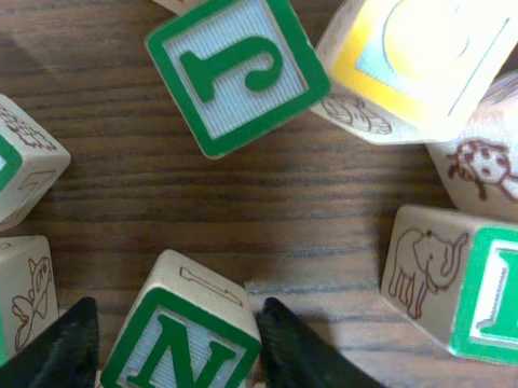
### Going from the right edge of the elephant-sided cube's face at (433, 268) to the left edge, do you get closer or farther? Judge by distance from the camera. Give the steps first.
Normal (right, down, forward): (-0.97, -0.14, -0.18)
Result: Farther.

